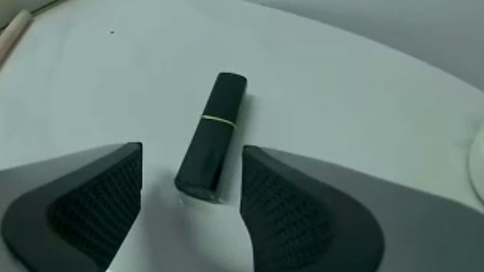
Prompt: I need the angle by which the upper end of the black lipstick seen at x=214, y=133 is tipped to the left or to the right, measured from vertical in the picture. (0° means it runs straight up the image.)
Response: 20 degrees right

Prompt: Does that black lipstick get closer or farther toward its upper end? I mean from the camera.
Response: Farther

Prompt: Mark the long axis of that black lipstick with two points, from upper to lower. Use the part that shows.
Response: x=234, y=73 and x=190, y=196

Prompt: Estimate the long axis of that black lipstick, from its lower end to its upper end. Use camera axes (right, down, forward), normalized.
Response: (0.23, -0.85, 0.48)

